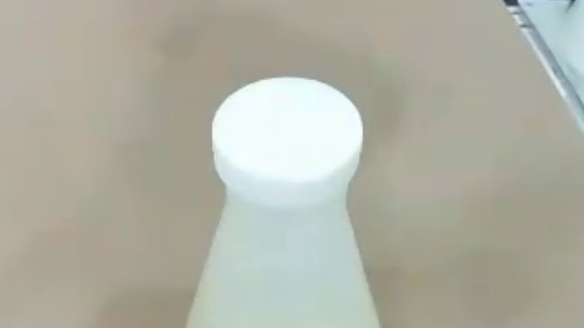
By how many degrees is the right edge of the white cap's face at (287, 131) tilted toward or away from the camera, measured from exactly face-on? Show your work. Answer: Normal (right, down, forward): (0.00, -0.64, -0.77)
Result: 0°
